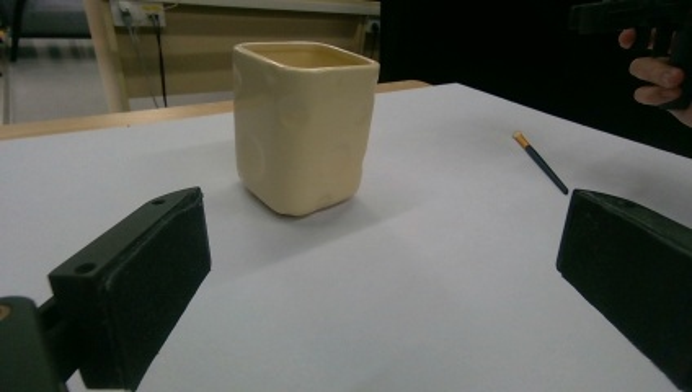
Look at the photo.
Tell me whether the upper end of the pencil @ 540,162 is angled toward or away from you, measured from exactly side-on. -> away from me
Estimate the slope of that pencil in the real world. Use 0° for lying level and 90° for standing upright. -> 1°
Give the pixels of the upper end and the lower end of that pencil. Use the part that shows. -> 515,132 and 567,193
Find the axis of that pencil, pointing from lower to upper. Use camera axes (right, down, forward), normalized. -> [0.07, -0.53, 0.84]
